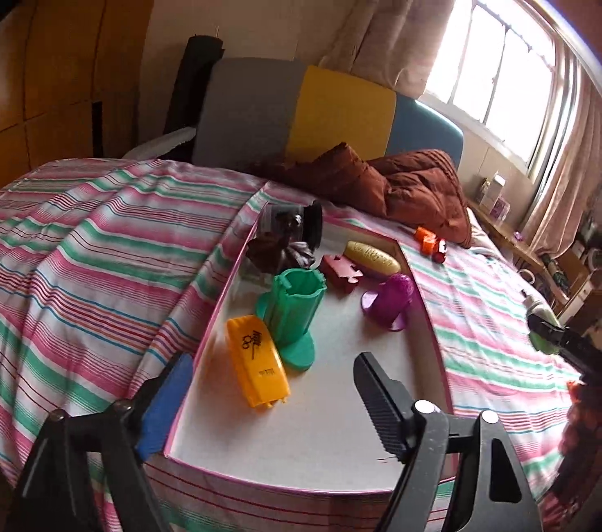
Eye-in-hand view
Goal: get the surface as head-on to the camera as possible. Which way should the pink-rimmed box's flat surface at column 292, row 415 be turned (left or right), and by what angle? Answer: Turn it 15° left
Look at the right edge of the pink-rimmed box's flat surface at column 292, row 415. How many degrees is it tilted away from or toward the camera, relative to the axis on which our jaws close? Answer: 10° away from the camera
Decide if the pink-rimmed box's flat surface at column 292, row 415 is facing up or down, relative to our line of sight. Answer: Up
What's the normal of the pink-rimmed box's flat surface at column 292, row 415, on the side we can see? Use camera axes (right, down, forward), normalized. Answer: [0.25, -0.76, -0.60]
